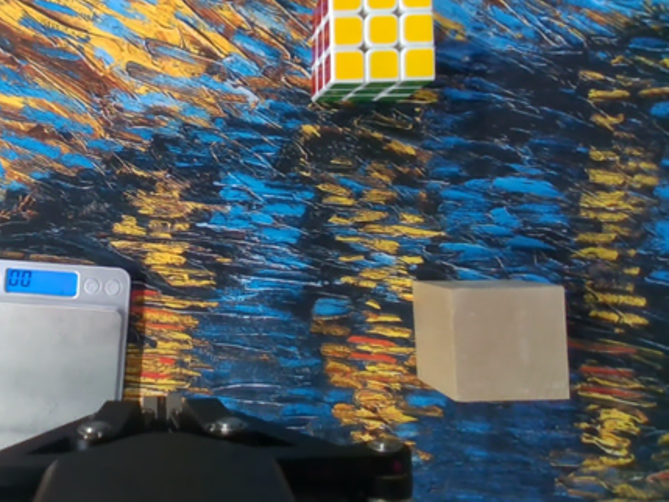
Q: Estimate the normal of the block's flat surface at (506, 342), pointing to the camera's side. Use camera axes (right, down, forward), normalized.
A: (0.22, 0.04, -0.98)
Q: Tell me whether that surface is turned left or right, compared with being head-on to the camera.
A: right
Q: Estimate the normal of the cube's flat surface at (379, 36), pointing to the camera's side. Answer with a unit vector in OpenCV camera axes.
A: (0.20, 0.01, -0.98)
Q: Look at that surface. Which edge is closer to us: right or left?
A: the left edge
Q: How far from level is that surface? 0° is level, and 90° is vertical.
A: 1°
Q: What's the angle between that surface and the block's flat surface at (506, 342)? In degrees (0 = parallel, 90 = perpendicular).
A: 2°
